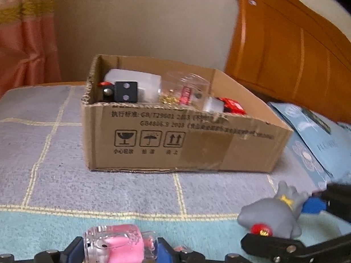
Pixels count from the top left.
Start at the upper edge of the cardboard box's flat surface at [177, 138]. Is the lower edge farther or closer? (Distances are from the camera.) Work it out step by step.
Normal (right, down, forward): (0.27, 0.54, -0.80)
Result: Farther

